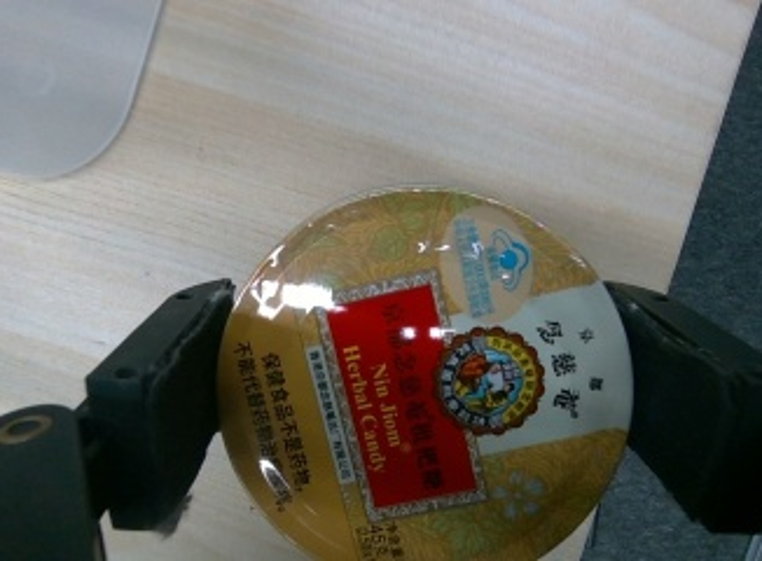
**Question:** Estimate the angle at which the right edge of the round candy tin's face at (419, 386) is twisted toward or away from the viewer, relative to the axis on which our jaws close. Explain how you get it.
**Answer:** Normal (right, down, forward): (0.02, 0.06, -1.00)
Line between the fingertips: (1.00, 0.01, 0.03)
Result: 0°

